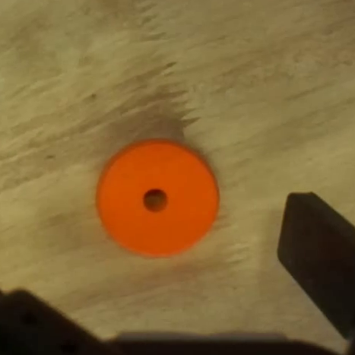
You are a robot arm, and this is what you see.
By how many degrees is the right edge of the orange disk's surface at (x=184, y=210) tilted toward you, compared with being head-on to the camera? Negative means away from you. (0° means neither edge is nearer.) -6
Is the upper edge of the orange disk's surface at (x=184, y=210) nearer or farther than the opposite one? Nearer
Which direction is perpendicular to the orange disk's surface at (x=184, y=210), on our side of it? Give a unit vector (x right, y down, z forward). x=0.09, y=0.20, z=-0.98
